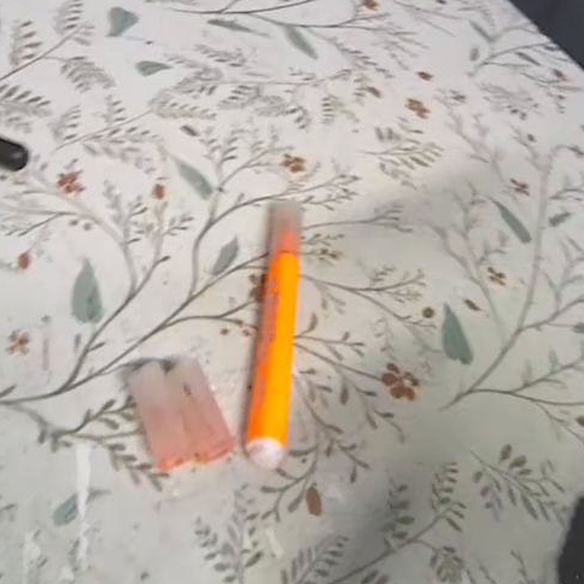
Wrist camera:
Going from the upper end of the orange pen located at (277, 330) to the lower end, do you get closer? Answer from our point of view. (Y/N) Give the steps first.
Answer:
Ends: lower (264, 468); upper (289, 202)
Axis, upper to lower (right, down, forward): [-0.08, 0.76, -0.65]
Result: Y
